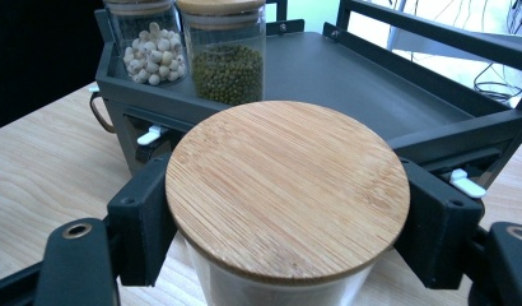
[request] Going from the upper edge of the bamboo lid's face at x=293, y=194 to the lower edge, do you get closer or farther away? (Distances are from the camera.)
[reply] Closer
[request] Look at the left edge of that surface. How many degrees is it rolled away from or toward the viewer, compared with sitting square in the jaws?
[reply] 1° away
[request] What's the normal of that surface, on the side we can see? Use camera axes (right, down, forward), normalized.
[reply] x=0.01, y=-0.73, z=-0.69
